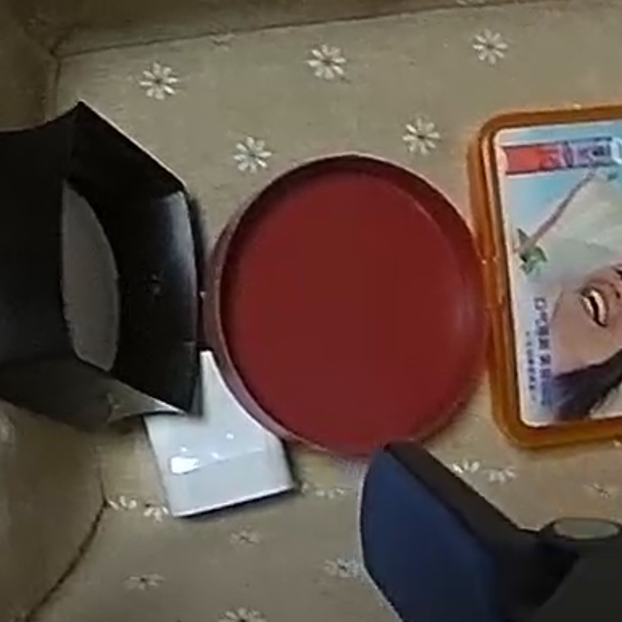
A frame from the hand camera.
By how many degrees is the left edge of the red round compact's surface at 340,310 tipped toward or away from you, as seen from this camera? Toward me by 14 degrees
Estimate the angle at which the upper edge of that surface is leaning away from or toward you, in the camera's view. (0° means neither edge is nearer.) Away from me by 9 degrees
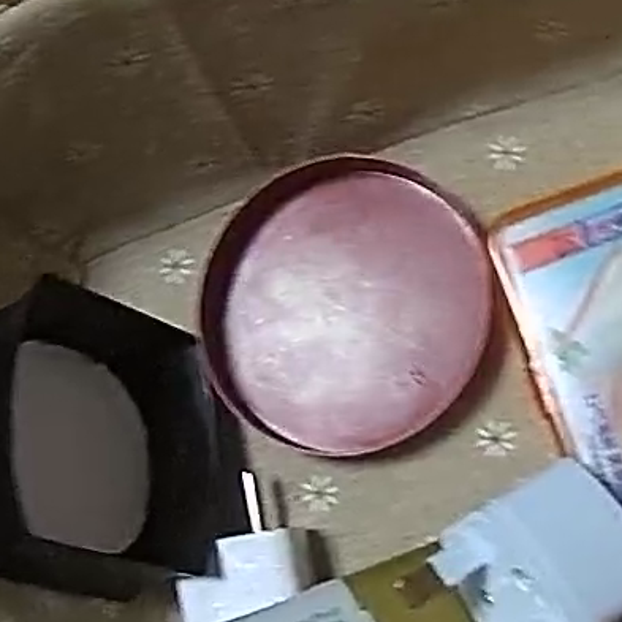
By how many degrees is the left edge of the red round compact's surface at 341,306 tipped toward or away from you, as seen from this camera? Away from me by 16 degrees
